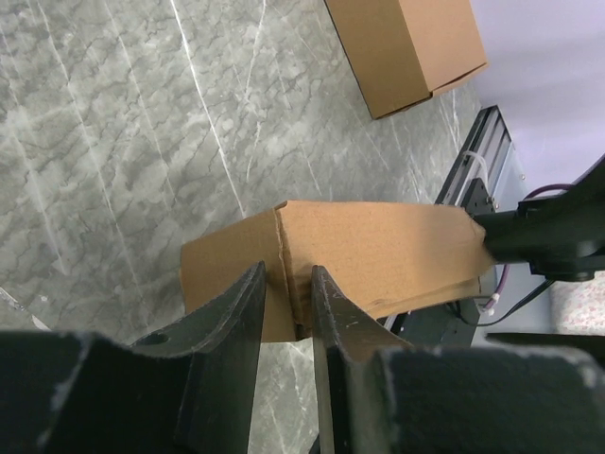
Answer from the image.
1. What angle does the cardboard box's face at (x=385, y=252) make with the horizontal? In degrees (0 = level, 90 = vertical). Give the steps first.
Normal (right, down, forward): [0.62, -0.29, -0.73]
Up: [0.68, -0.13, -0.72]
Result: 10 degrees
